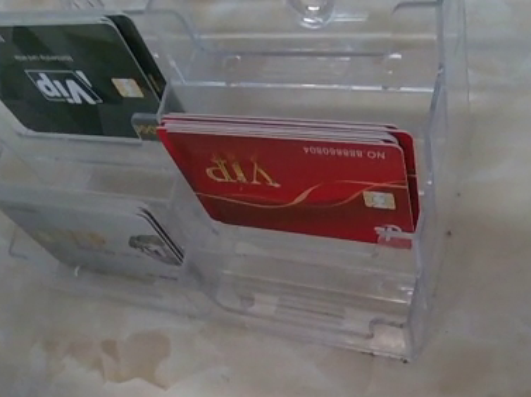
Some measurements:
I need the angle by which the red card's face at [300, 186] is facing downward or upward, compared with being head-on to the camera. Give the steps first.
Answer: Normal (right, down, forward): (-0.34, 0.78, -0.53)
Result: 53° down.
